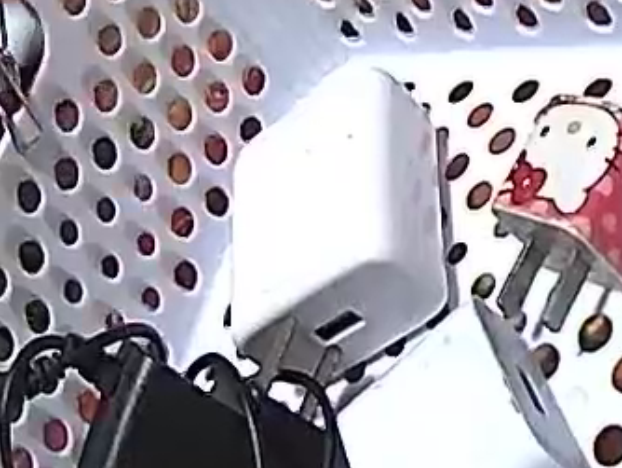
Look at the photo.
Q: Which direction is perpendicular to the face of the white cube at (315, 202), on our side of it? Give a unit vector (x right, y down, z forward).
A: x=-0.67, y=-0.45, z=-0.59
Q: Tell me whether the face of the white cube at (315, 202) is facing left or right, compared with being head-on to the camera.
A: Left.
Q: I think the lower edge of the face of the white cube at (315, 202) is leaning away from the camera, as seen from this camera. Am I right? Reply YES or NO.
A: NO
